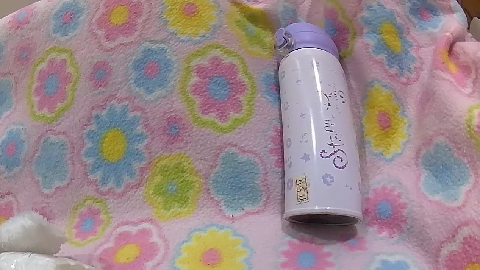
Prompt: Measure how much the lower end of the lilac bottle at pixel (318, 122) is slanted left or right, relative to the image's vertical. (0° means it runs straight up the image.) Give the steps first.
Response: Ends: lower (326, 224); upper (297, 22)
Result: 8° right

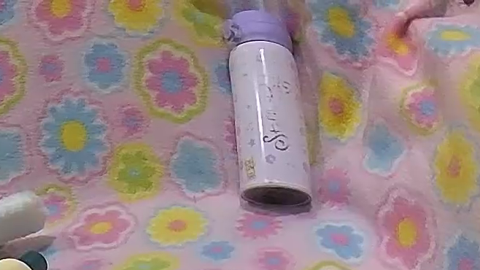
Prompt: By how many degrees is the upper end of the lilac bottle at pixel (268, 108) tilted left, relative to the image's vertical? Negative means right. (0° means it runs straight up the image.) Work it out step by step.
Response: Ends: upper (253, 8); lower (276, 209)
Result: 7

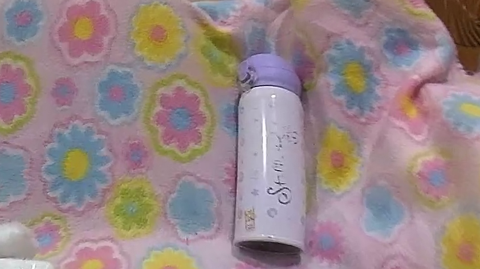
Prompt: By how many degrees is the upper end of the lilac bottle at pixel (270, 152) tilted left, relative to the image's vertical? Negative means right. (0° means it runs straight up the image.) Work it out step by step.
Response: Ends: upper (267, 53); lower (265, 253)
Result: -1

